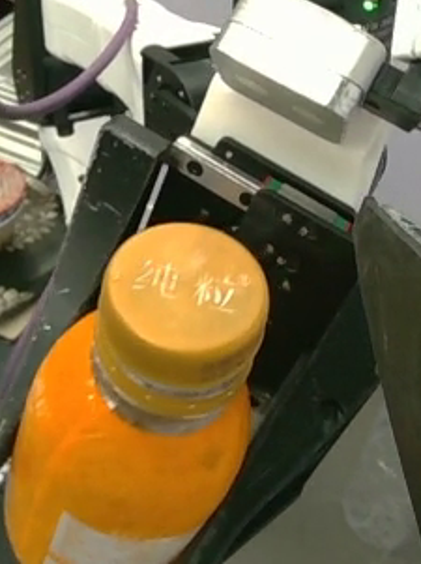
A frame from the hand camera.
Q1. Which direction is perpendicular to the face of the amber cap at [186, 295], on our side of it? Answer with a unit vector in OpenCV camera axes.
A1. x=0.17, y=-0.61, z=-0.77

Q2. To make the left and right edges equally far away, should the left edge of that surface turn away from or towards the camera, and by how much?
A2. turn it 10 deg away from the camera

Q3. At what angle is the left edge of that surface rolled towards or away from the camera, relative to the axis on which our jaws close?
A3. 7 deg towards the camera

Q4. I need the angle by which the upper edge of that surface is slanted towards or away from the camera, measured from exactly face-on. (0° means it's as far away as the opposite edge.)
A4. 37 deg away from the camera

